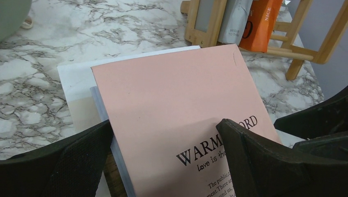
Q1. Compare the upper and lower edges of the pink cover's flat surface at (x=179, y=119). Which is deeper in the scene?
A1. upper

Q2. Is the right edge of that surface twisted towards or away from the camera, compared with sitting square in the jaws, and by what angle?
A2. 25° away

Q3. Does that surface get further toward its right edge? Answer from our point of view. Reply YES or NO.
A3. YES

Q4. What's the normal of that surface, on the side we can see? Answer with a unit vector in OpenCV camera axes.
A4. (0.42, -0.26, -0.87)

